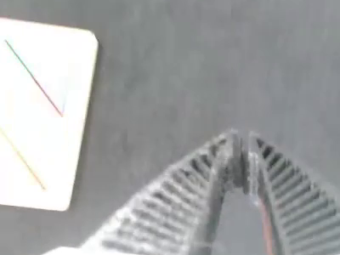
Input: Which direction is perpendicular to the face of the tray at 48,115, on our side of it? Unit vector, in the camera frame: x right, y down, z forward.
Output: [-0.12, 0.01, -0.99]
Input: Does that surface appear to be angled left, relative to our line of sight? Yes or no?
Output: yes
